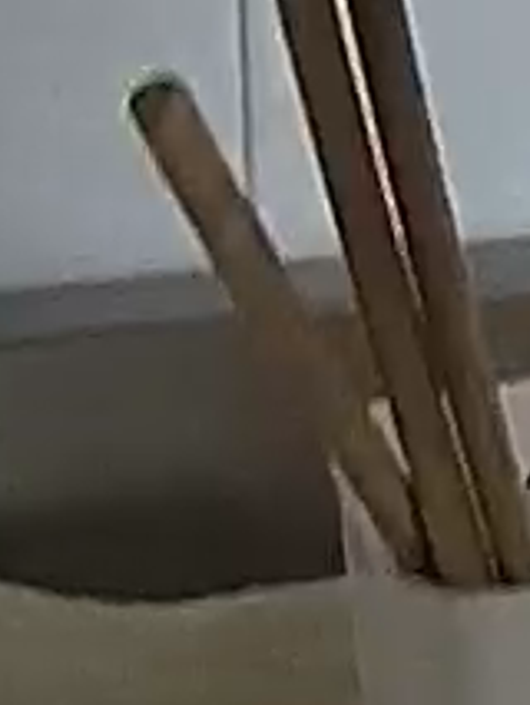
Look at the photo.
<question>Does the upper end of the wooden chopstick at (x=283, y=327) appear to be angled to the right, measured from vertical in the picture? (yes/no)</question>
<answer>No</answer>
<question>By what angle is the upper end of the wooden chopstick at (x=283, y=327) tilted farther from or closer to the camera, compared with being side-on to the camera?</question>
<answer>42 degrees closer to the camera</answer>
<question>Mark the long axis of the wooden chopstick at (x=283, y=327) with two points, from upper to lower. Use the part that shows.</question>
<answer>(x=147, y=79) and (x=429, y=571)</answer>
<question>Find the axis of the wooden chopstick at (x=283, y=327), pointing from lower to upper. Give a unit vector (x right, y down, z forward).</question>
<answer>(-0.40, -0.64, -0.66)</answer>
